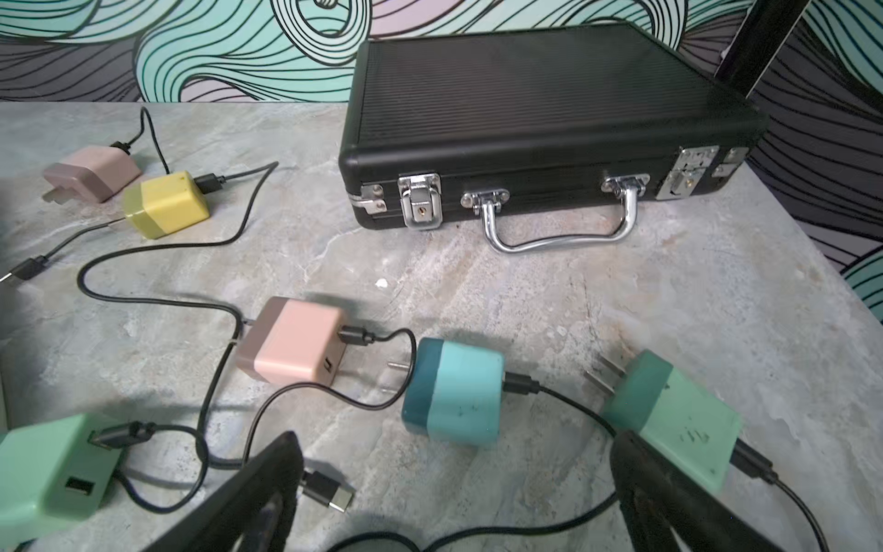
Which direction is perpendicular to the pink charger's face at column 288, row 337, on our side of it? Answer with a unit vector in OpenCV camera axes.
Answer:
(0.02, -0.60, -0.80)
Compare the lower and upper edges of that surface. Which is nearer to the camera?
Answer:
Lower
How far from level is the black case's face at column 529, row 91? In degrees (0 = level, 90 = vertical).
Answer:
1 degree
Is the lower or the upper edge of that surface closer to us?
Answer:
Lower
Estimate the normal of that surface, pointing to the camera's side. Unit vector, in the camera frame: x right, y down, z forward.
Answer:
(-0.03, -0.61, -0.79)
